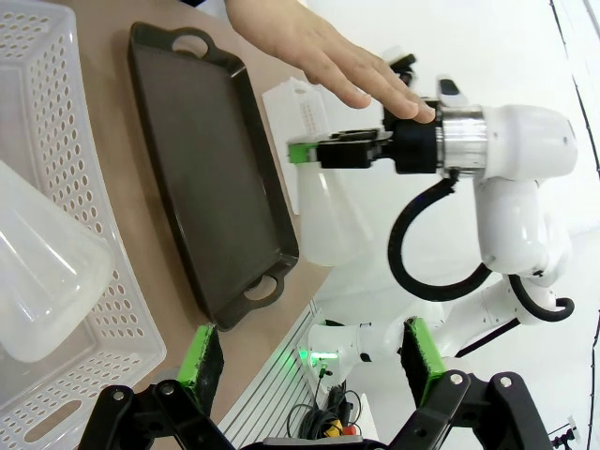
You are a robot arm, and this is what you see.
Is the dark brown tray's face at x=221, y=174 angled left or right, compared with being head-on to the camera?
Right.

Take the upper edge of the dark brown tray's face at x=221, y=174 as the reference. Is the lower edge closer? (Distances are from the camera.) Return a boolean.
True

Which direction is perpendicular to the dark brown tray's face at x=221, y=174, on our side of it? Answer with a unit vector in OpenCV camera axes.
x=0.90, y=-0.20, z=-0.39

